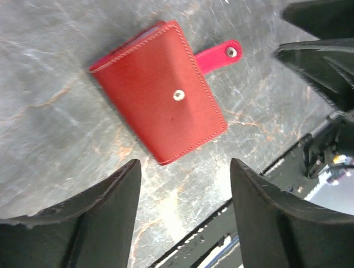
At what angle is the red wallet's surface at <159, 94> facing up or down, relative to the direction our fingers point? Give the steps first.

Normal (right, down, forward): (0.23, 0.43, -0.87)
Fingers: (0.02, -0.77, 0.64)
Result: 24 deg up

